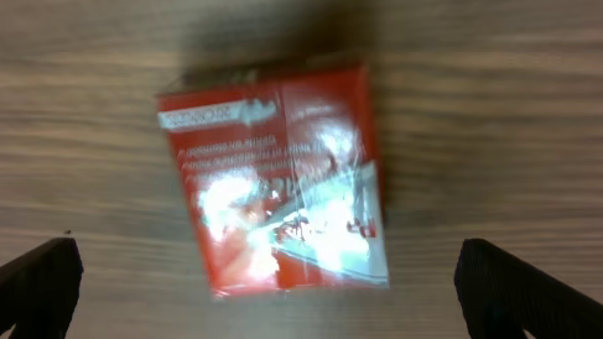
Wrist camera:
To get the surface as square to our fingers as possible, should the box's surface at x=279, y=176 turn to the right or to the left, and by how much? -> turn it 6 degrees to the right
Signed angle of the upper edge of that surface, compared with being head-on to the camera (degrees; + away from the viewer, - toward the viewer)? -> -26
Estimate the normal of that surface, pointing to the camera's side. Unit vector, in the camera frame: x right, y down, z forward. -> [-0.03, 0.43, -0.90]
